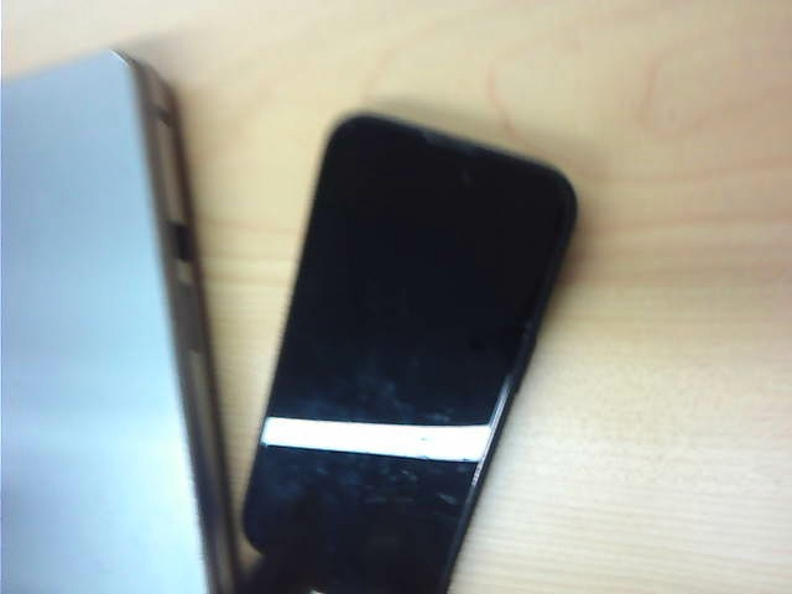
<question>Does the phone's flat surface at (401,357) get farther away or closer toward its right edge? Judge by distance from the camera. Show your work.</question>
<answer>Normal (right, down, forward): x=-0.38, y=0.15, z=-0.91
Result: Closer.</answer>
